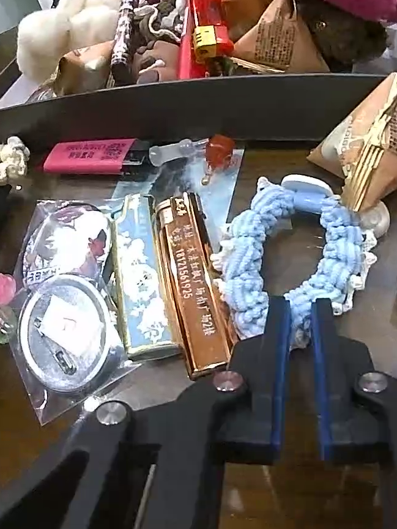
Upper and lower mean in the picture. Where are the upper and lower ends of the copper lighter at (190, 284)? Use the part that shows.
(170, 195) and (216, 372)
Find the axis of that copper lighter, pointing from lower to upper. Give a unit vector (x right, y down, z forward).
x=-0.22, y=-0.83, z=0.51
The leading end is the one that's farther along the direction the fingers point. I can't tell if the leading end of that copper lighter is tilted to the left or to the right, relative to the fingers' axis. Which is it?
left
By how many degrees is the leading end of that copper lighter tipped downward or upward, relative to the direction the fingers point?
38° up
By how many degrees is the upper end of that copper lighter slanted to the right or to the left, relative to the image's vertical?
15° left
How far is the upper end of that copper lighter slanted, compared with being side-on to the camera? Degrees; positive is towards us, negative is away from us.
-30
